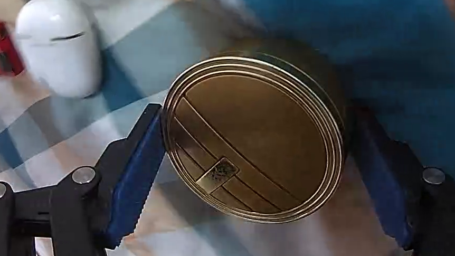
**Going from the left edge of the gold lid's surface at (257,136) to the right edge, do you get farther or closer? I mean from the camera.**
Closer

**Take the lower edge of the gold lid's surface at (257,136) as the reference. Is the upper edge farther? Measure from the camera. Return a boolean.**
False

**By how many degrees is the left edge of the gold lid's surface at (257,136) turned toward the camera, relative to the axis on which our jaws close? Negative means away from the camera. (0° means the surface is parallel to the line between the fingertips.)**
-13

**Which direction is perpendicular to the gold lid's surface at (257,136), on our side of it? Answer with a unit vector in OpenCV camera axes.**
[-0.30, 0.50, -0.82]

